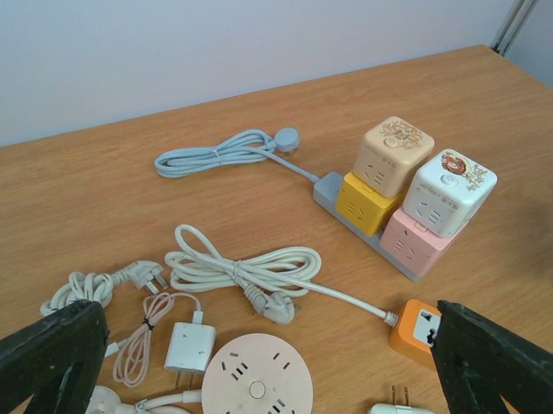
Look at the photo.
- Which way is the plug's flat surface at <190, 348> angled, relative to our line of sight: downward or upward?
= Up.
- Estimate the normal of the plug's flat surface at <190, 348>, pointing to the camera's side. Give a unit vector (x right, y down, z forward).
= (0.04, -0.60, -0.80)
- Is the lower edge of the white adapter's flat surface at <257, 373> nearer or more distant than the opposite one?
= Nearer.
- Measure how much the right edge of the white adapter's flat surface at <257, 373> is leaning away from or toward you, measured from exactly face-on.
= 0 degrees.
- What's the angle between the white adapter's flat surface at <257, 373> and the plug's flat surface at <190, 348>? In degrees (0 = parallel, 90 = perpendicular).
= 1 degree.
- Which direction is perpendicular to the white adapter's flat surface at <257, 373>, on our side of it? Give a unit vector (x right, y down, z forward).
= (0.04, -0.60, -0.80)
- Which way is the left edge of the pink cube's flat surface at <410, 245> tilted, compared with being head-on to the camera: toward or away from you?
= Away.
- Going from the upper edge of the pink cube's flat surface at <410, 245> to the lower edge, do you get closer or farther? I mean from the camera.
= Farther.
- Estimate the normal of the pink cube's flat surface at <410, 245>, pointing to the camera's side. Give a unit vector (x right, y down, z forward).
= (-0.70, 0.56, -0.43)
